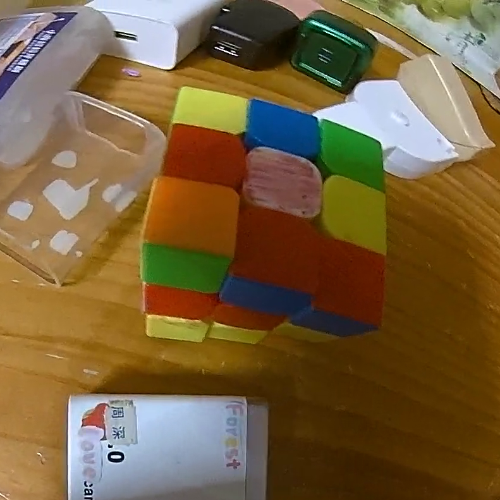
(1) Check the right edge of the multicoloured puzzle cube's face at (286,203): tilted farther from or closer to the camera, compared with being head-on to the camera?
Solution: farther from the camera
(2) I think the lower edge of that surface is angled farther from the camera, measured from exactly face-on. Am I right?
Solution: no
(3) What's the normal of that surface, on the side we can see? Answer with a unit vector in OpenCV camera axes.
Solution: x=0.26, y=-0.40, z=-0.88
